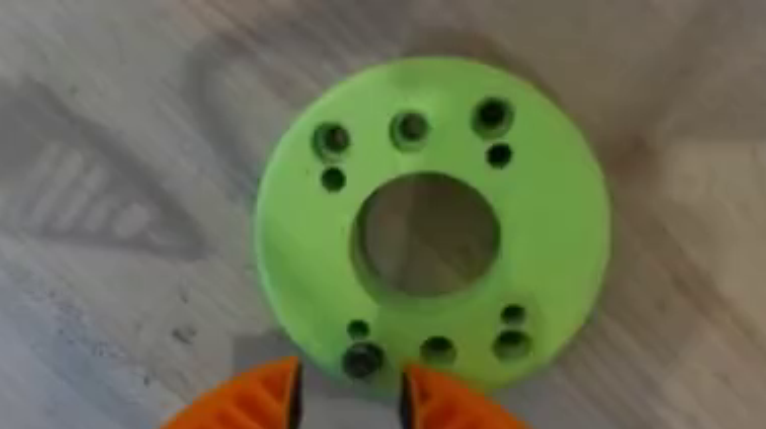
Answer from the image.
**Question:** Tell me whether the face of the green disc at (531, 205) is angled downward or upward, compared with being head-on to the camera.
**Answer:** Down

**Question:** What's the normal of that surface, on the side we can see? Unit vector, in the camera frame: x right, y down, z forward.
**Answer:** x=-0.11, y=0.23, z=-0.97

